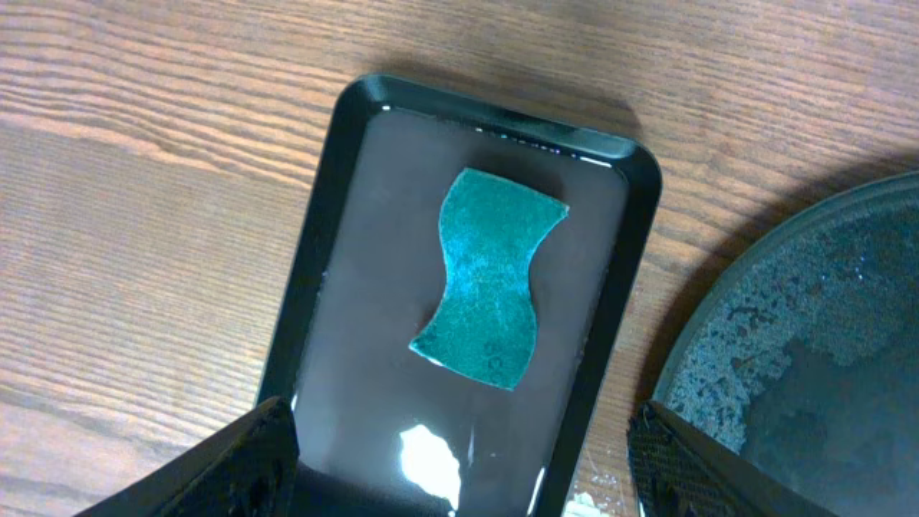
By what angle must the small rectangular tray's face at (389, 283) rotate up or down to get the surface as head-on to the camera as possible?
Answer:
turn it 4° up
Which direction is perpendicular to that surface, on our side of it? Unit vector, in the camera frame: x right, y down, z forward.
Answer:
[-0.08, 0.02, -1.00]
